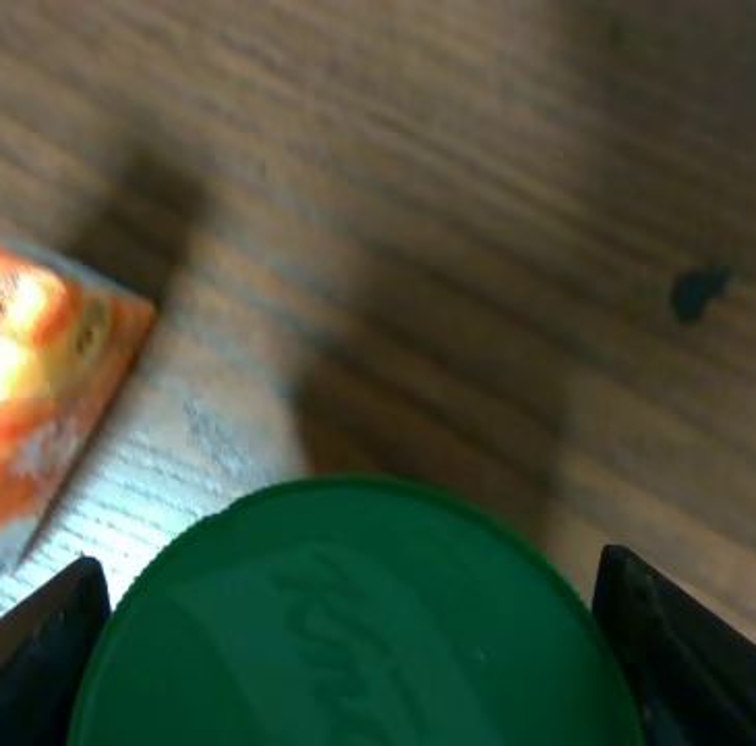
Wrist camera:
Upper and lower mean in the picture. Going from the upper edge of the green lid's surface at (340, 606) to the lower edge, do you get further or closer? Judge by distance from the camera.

closer

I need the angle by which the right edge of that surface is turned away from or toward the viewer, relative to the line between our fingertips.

away by 4°

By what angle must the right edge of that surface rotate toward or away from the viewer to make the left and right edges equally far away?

turn it toward the viewer by 4°

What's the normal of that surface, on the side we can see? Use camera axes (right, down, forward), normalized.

x=0.12, y=-0.47, z=-0.87

